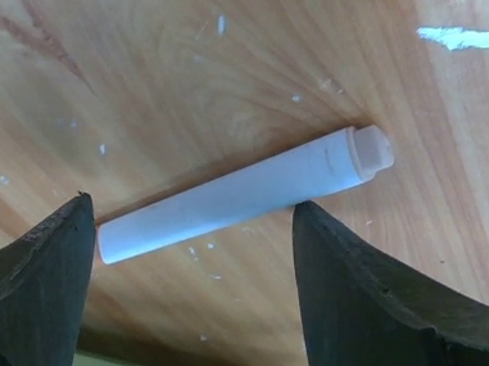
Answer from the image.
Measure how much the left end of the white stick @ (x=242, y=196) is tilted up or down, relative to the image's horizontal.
20 degrees down
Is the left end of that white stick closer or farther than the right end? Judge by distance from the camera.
Farther
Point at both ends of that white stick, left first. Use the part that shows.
(x=97, y=248) and (x=390, y=142)
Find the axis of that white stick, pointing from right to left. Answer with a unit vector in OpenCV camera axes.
[-0.80, 0.30, 0.52]
